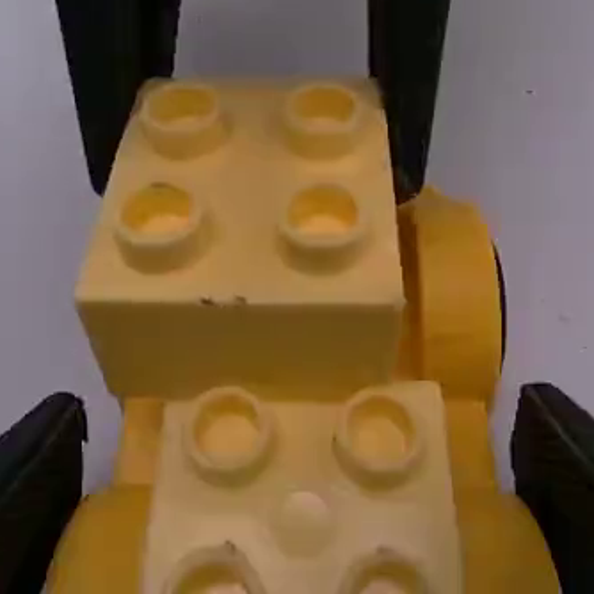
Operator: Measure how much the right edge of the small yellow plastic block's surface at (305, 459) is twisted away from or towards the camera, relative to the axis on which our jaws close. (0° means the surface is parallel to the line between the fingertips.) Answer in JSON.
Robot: {"direction": "away", "degrees": 1}
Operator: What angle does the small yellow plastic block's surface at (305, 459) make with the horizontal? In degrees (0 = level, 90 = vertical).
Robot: 1 deg
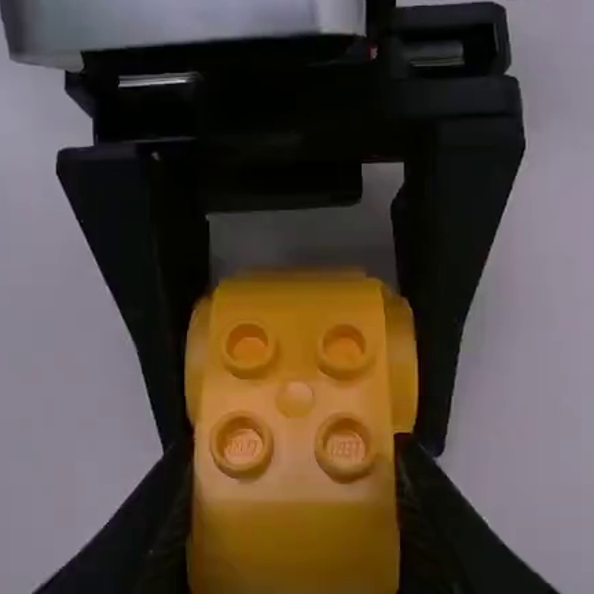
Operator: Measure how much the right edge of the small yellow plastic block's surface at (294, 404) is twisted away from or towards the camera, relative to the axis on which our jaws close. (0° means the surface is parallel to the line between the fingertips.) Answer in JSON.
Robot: {"direction": "towards", "degrees": 2}
